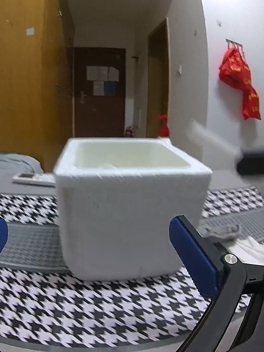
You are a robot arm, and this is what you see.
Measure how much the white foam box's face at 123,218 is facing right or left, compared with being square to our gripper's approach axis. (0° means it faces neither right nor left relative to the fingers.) Left by 1 degree
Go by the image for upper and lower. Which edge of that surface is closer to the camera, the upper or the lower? The upper edge
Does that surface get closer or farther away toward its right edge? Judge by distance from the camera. Farther away
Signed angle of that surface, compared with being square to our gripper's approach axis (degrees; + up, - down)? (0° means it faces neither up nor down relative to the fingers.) -2
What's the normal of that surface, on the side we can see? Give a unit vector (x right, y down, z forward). (0.21, 0.37, -0.90)
